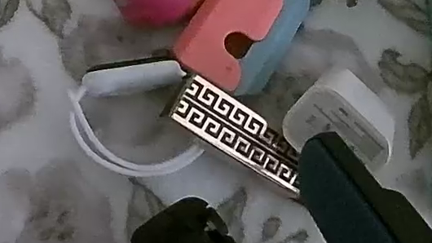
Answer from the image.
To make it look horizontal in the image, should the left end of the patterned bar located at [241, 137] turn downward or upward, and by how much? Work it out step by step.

Ends: left [176, 90]; right [306, 184]
Result: Turn it down by 36 degrees

